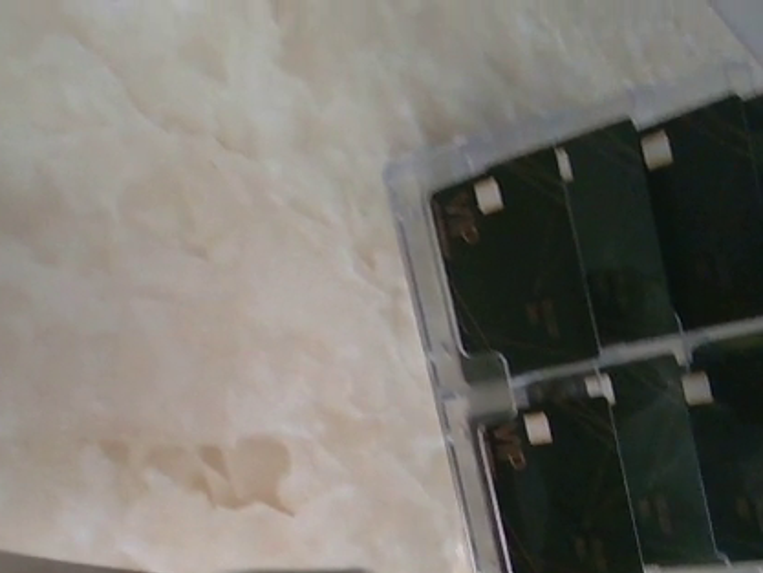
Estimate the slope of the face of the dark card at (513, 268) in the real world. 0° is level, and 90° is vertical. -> 73°.
